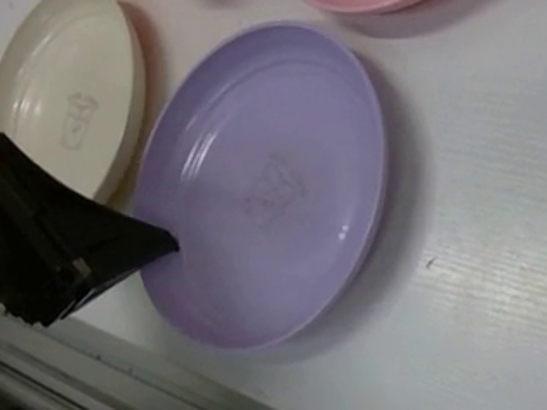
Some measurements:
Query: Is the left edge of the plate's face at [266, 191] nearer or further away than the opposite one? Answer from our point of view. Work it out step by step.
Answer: Normal (right, down, forward): [-0.66, -0.25, -0.71]
Result: further away
